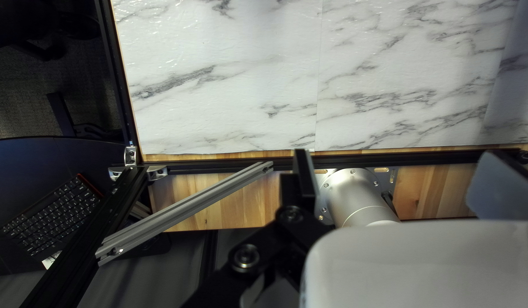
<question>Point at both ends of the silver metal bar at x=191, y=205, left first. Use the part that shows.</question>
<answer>x=94, y=256 and x=272, y=162</answer>
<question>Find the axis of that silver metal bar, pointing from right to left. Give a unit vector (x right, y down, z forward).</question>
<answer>(-0.69, 0.34, -0.63)</answer>
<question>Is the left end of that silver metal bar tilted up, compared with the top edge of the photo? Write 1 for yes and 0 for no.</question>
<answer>0</answer>
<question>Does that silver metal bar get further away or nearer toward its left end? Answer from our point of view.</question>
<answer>nearer</answer>
